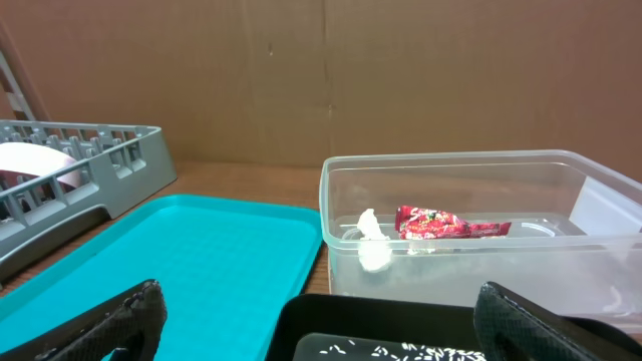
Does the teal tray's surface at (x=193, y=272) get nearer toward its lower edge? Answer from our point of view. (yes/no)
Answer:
Yes
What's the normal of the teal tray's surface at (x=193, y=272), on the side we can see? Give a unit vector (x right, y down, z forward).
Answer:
x=-0.04, y=-0.90, z=-0.43
